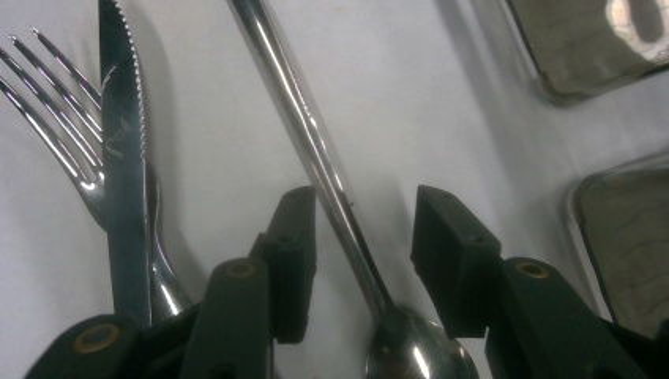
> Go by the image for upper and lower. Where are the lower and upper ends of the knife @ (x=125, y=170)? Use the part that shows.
(x=135, y=329) and (x=115, y=1)
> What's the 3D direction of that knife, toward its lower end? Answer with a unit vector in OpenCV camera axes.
(0.09, 1.00, -0.04)
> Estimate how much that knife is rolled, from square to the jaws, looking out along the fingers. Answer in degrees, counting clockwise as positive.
-6
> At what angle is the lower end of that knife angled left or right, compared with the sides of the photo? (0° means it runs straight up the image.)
3 deg right
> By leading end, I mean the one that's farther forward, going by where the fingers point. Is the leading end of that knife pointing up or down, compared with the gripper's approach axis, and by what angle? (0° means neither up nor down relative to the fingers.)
70 deg up
